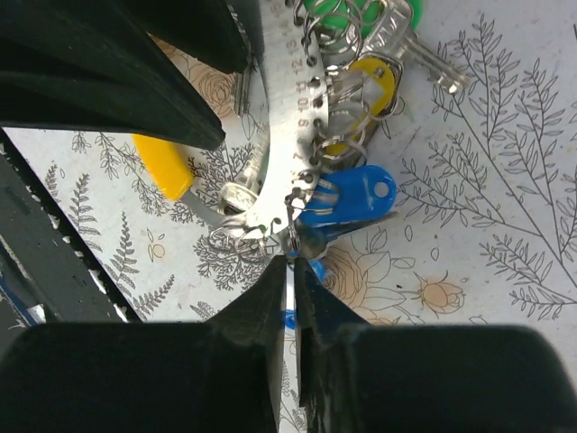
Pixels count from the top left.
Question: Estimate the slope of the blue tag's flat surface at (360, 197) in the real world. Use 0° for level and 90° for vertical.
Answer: 14 degrees

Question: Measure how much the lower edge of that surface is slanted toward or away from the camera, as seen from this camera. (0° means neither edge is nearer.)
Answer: 1 degree away

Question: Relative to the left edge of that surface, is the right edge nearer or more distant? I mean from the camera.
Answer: Nearer

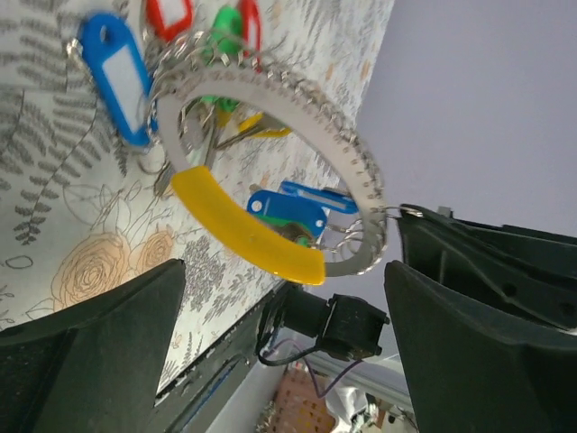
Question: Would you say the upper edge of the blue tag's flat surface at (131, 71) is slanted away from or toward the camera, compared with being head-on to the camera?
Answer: Toward

